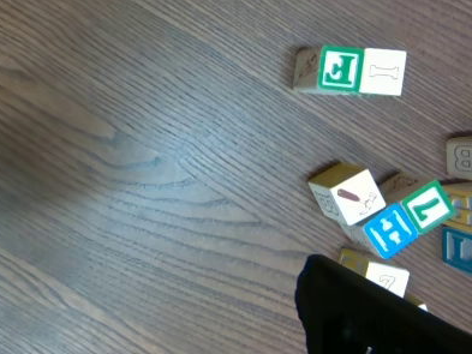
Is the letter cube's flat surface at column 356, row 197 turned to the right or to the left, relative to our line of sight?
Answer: to the right
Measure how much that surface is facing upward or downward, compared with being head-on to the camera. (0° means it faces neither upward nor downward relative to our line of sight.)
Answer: 12° downward
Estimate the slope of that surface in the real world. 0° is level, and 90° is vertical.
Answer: 2°
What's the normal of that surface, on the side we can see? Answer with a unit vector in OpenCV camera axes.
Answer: [0.35, 0.14, -0.93]
